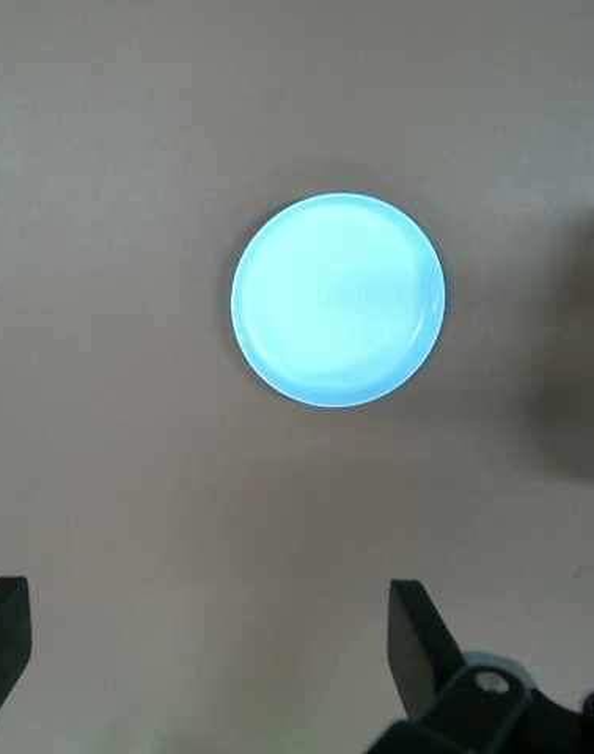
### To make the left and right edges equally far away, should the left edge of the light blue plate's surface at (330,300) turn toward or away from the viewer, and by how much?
turn it 7° away from the viewer

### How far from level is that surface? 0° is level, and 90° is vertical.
1°

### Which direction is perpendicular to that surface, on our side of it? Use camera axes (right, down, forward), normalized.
x=0.07, y=0.24, z=-0.97

